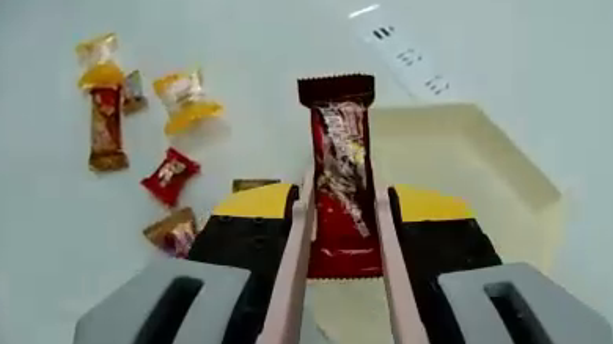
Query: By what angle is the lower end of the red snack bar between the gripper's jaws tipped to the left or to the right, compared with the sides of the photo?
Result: 2 degrees to the right
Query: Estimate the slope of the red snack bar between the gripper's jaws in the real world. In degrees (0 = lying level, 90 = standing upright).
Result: 0 degrees
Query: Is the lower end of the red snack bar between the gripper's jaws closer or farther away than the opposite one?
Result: closer
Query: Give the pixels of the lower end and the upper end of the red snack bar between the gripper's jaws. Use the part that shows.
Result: 348,279 and 339,74
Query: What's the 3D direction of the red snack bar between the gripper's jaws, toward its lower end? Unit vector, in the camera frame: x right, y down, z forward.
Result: x=-0.02, y=0.93, z=-0.38
